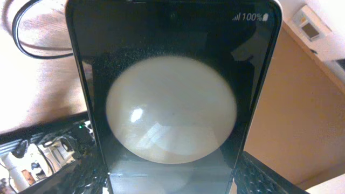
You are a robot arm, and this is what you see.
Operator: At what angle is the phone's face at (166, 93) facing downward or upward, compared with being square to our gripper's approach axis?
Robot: 2° up
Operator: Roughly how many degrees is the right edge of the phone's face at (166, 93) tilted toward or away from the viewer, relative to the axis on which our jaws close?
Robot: 0°
